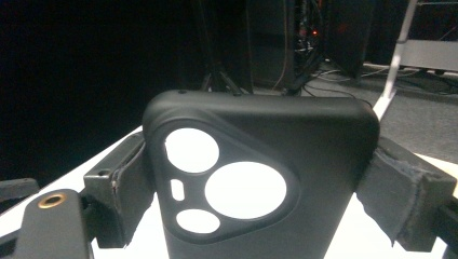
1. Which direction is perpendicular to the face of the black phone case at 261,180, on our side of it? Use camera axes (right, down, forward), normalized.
x=-0.03, y=0.43, z=-0.90
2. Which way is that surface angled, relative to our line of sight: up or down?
down
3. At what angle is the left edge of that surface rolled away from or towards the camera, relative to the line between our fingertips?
away from the camera by 2 degrees
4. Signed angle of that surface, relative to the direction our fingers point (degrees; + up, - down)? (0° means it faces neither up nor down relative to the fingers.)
-8
